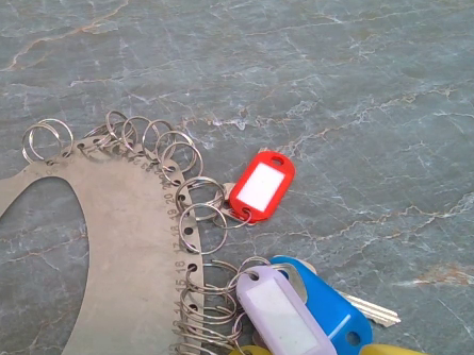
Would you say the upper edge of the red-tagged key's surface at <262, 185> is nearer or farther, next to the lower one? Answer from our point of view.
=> Farther.
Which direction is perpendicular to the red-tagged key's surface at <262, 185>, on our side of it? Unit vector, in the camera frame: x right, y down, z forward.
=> x=0.20, y=-0.66, z=-0.72
